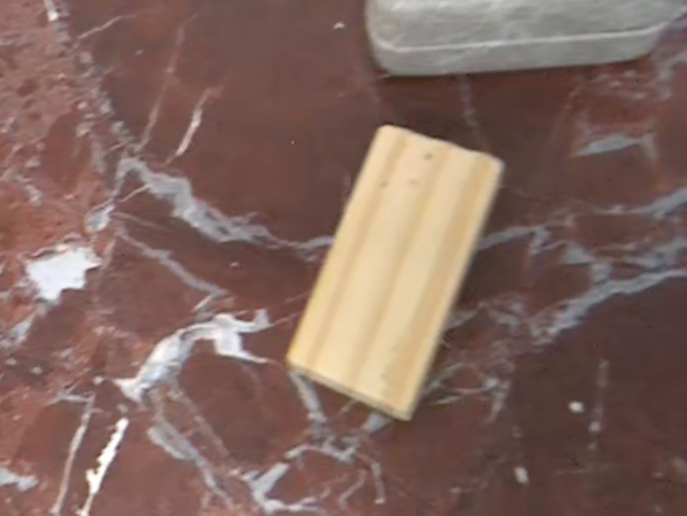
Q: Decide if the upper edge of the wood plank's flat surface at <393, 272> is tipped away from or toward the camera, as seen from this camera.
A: Away.
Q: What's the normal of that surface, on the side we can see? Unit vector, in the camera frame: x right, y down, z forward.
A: (-0.09, -0.28, -0.96)
